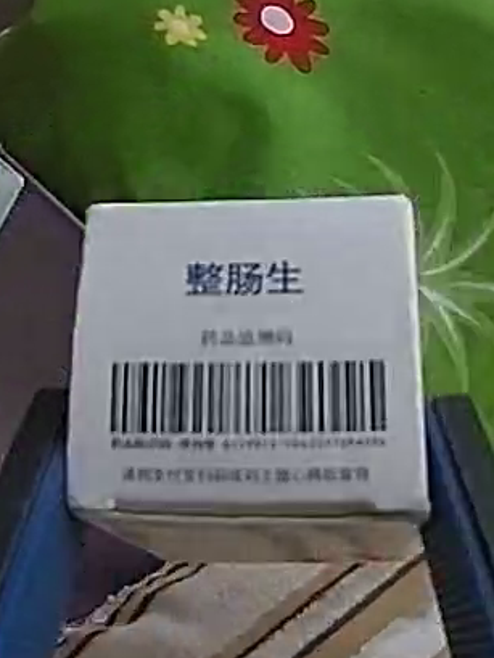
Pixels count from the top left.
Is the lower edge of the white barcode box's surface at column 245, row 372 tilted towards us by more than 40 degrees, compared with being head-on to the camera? no
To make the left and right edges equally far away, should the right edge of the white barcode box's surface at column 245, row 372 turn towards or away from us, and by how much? turn it away from us by 7 degrees
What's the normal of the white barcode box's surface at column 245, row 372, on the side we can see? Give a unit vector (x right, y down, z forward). x=-0.12, y=-0.32, z=-0.94
